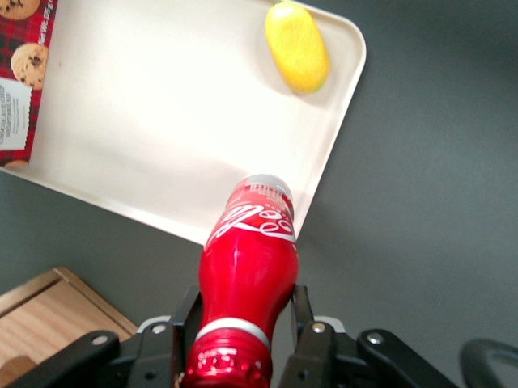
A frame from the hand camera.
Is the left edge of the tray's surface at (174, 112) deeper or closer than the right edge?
deeper
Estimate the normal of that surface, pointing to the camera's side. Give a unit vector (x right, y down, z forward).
(-0.11, 0.20, -0.97)
